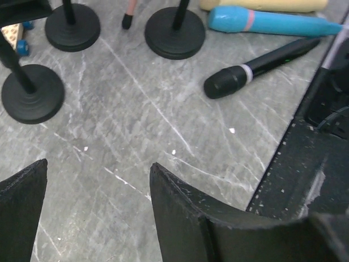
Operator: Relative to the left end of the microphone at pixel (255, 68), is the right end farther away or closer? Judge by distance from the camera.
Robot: farther away
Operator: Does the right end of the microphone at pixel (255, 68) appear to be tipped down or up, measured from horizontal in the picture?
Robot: up
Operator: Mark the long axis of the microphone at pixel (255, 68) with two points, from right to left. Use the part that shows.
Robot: (320, 37) and (204, 92)
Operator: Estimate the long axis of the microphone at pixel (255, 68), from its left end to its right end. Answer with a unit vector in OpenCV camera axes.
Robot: x=0.80, y=-0.41, z=0.44
